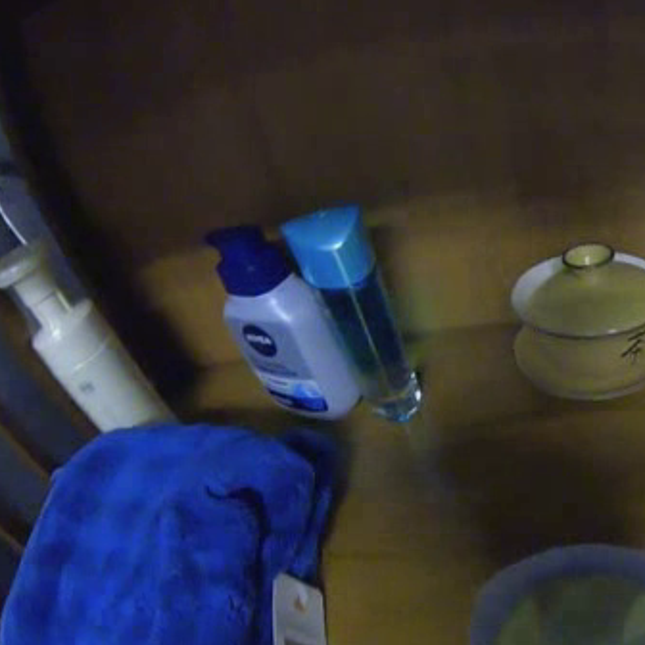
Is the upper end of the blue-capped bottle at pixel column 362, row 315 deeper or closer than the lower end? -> Closer
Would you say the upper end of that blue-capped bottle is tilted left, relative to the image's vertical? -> Yep
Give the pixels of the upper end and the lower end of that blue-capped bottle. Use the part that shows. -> column 316, row 210 and column 412, row 420
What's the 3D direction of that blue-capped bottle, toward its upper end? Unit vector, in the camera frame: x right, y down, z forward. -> [-0.36, -0.76, -0.54]
